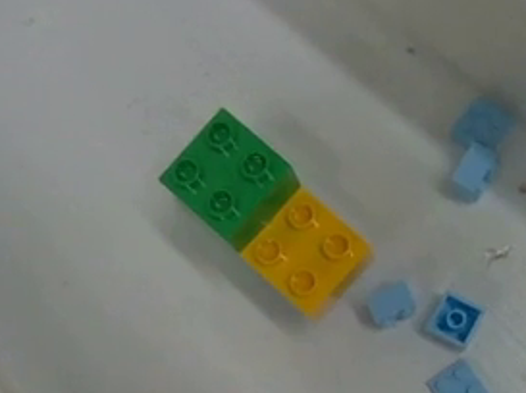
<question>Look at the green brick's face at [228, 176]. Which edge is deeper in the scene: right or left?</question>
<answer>left</answer>
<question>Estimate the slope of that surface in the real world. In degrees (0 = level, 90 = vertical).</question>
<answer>3 deg</answer>
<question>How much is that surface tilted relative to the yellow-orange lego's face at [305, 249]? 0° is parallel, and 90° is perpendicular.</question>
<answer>5 deg</answer>
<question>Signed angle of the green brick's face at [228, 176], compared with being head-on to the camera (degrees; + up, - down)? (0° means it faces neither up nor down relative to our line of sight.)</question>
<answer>19</answer>
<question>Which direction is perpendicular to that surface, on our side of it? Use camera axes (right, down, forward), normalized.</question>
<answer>[-0.16, -0.30, -0.94]</answer>
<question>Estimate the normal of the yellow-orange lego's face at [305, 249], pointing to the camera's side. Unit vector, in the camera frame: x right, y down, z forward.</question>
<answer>[-0.10, -0.23, -0.97]</answer>
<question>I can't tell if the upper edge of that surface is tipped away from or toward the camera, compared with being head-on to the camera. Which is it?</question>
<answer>away</answer>
